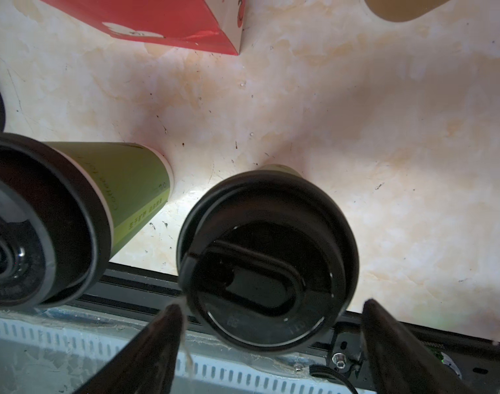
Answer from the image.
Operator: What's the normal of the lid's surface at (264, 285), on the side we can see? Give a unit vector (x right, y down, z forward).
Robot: x=-0.12, y=0.29, z=-0.95
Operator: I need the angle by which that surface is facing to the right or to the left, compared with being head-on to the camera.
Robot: 4° left.
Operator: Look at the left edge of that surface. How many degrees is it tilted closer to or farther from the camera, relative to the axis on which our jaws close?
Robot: 2° farther.
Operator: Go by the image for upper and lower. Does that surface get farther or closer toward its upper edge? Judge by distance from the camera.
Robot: Closer.
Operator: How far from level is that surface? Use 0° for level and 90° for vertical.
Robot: 2°.
